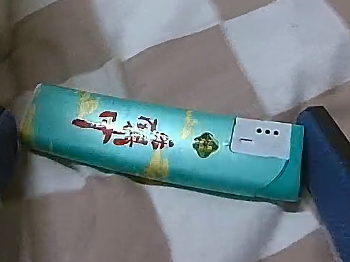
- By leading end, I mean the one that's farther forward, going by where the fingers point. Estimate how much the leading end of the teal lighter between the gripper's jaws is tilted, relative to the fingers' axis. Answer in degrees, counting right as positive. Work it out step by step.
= Ends: left (23, 113); right (304, 168)
Axis, right to left (right, down, forward): (-0.97, -0.18, 0.15)
Fingers: (-0.04, -0.54, 0.84)
Result: -75
